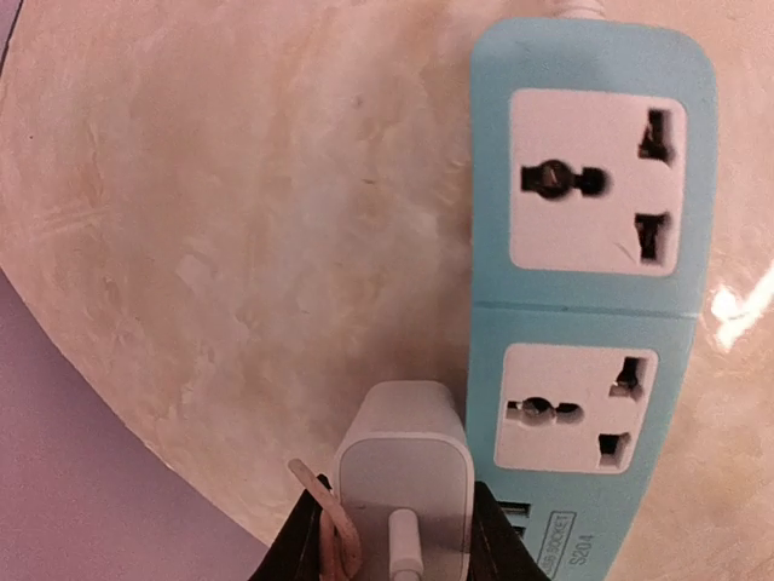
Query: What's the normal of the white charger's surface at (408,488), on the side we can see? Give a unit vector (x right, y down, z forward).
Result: (-0.07, 0.05, -1.00)
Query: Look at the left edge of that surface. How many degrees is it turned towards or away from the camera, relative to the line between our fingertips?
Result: 4 deg away
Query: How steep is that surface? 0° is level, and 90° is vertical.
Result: 20 deg
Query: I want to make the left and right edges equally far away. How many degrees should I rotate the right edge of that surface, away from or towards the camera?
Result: Turn it 2 deg away from the camera
